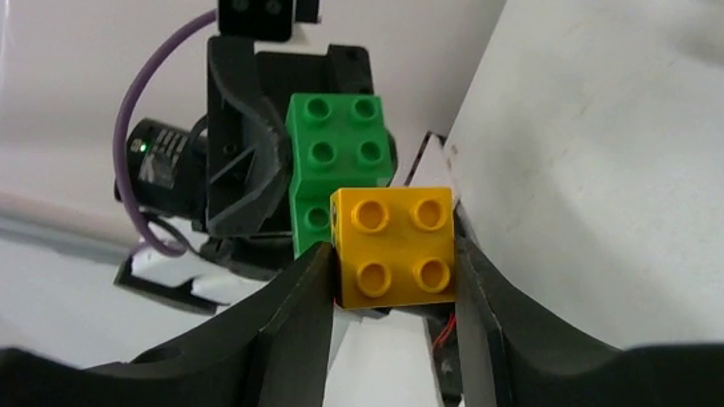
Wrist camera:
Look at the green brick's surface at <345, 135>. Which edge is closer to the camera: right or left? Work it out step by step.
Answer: Normal (right, down, forward): [0.21, -0.19, -0.96]
Result: Left.
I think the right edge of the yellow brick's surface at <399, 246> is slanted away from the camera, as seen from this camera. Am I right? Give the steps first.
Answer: Normal (right, down, forward): [0.14, -0.07, -0.99]
Result: Yes.
